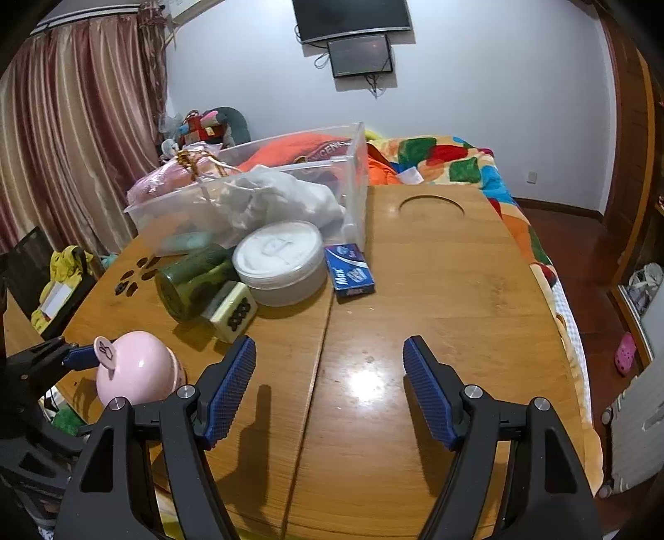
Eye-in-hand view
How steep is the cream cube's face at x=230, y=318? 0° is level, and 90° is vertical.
88 deg
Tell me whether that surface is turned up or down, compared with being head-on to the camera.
Down
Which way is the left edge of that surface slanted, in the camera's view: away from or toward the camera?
Toward the camera
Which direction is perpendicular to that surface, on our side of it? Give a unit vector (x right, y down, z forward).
[0.91, 0.12, -0.40]
